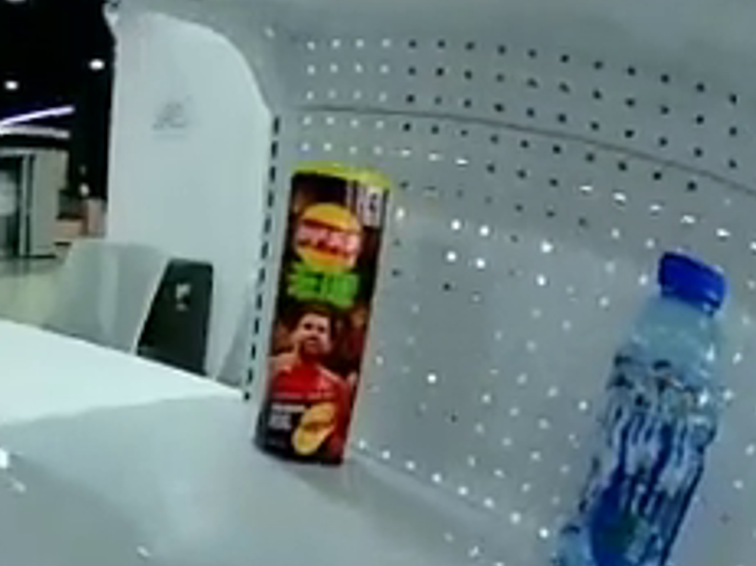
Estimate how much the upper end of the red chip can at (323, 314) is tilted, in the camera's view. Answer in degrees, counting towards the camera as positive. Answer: 6
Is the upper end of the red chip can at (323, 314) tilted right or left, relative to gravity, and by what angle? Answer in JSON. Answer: {"direction": "none", "degrees": 0}
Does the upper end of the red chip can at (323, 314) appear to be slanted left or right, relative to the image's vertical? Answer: Right
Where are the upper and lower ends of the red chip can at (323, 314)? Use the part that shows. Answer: (341, 167) and (298, 461)
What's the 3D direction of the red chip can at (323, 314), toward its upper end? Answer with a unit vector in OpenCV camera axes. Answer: (0.19, -0.98, -0.04)
